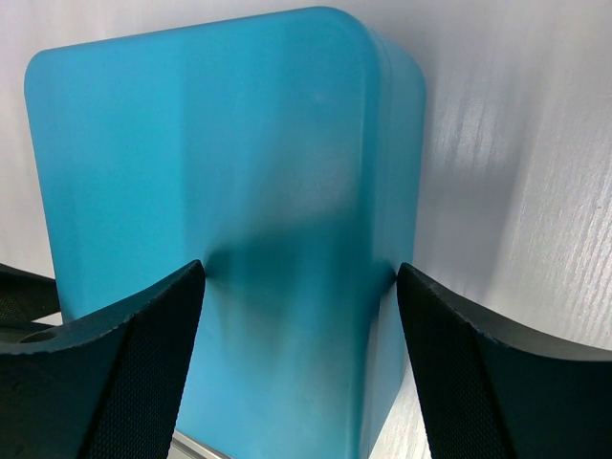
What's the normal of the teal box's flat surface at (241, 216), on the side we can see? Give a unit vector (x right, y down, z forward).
x=-0.49, y=0.18, z=-0.85
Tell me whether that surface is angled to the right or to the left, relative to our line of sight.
Left
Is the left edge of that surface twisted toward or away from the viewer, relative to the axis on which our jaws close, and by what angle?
29° away
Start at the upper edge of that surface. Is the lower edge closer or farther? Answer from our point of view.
Farther
